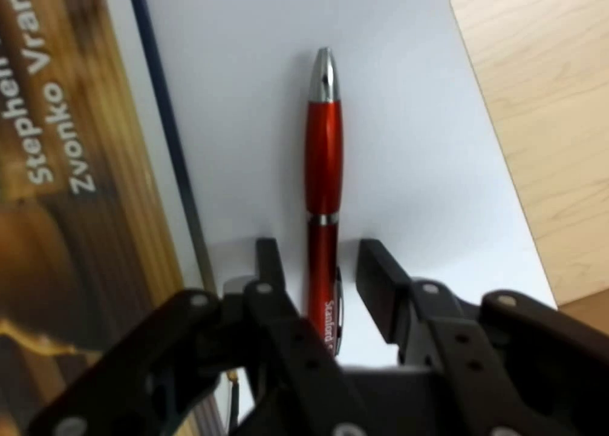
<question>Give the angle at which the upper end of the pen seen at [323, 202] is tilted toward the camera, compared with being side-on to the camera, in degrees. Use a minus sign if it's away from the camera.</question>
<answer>27</answer>
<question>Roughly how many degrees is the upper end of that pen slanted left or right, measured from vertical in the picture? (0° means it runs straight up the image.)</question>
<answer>0 degrees.</answer>
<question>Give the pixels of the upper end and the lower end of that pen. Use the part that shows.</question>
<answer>[324, 47] and [322, 353]</answer>
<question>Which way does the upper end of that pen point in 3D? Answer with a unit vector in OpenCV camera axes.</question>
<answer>[-0.01, -0.90, -0.44]</answer>
